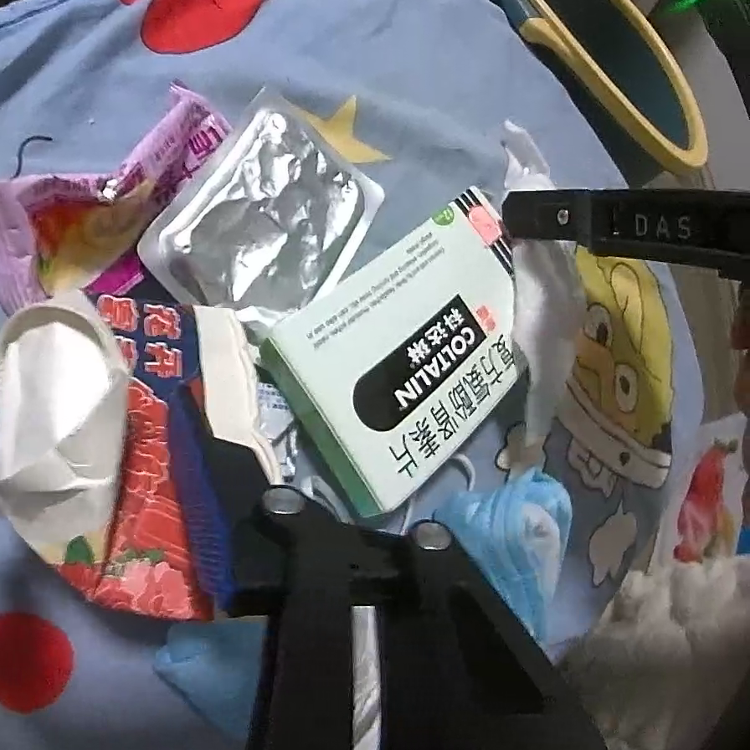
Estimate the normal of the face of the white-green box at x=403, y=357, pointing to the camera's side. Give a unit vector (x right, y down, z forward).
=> x=0.44, y=-0.28, z=-0.85
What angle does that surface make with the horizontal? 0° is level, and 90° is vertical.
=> 8°
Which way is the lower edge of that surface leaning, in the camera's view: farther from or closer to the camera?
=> closer
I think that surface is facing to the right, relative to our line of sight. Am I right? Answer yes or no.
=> yes
